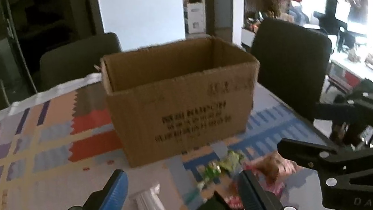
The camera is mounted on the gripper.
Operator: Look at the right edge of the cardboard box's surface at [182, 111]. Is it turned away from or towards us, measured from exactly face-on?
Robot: away from us
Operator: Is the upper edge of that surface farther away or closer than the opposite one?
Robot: closer
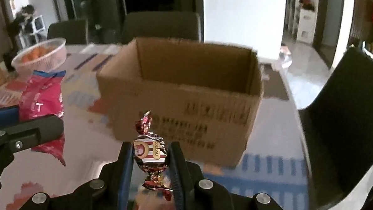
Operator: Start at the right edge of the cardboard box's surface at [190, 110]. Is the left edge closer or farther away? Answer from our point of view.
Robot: farther away
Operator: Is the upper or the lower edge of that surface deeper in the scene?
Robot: the lower edge
